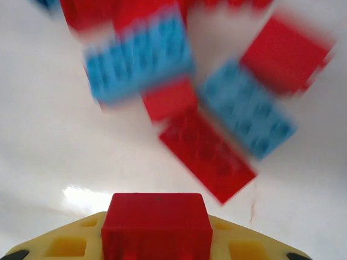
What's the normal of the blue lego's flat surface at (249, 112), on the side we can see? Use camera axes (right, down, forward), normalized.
[-0.08, 0.02, -1.00]
